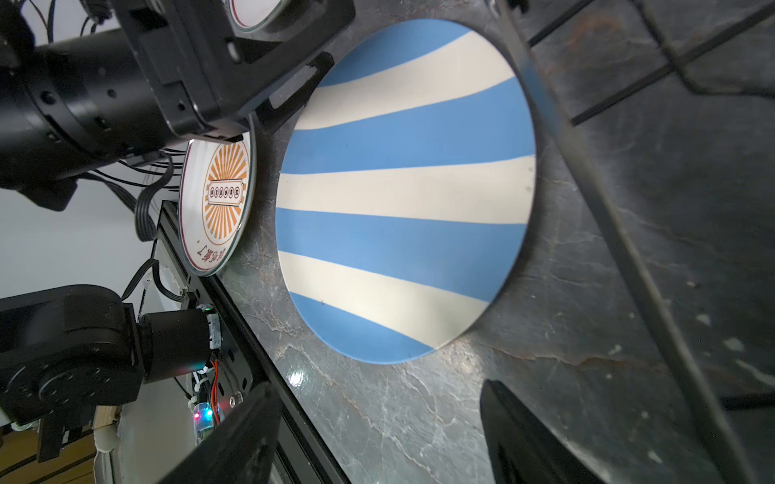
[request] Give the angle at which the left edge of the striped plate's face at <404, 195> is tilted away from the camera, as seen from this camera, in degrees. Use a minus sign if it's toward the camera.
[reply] 34
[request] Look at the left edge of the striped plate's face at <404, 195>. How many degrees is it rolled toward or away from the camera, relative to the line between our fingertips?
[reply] 39 degrees away
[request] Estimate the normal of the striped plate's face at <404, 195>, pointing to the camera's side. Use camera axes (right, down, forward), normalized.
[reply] x=-0.60, y=-0.07, z=-0.80
